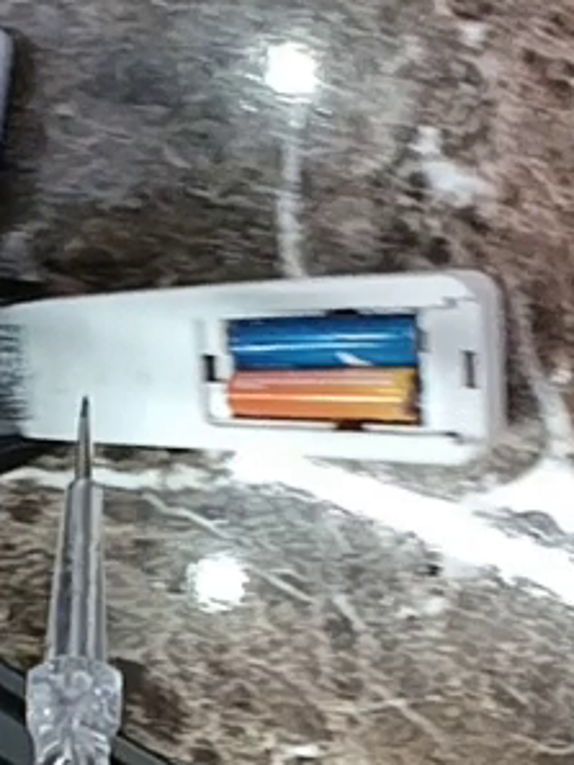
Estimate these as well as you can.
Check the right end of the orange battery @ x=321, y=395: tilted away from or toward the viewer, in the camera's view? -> Toward the viewer
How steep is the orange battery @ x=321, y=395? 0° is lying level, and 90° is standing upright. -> 1 deg
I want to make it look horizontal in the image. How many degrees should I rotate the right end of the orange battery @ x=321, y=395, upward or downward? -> 0 deg
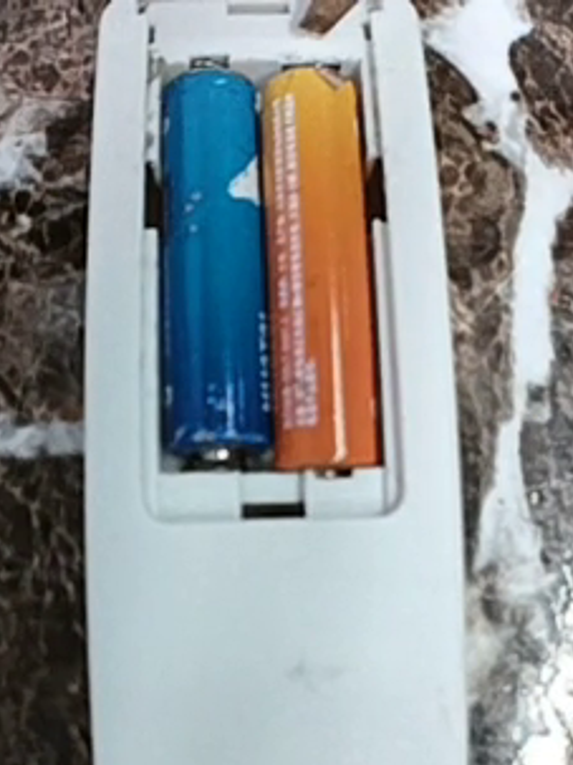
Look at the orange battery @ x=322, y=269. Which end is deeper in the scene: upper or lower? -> The upper end
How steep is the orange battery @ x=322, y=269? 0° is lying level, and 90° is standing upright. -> 1 deg
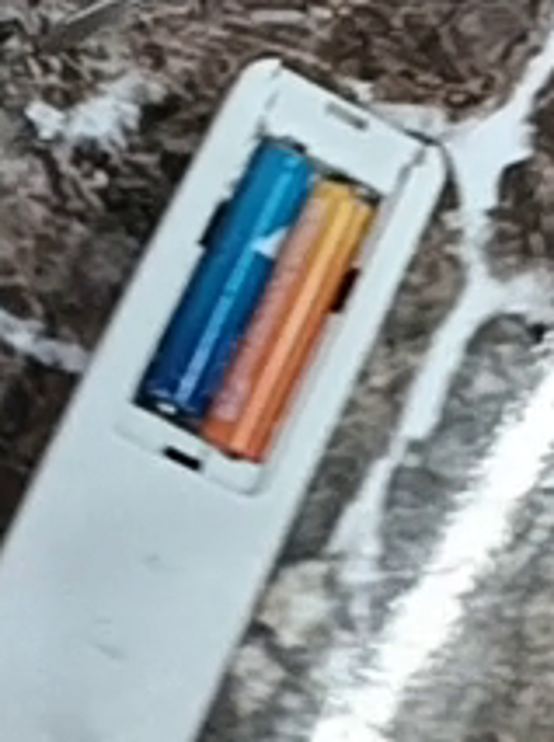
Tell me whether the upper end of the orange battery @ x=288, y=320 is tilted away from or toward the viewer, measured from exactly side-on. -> Away from the viewer
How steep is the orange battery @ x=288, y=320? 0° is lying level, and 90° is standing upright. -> 1 deg
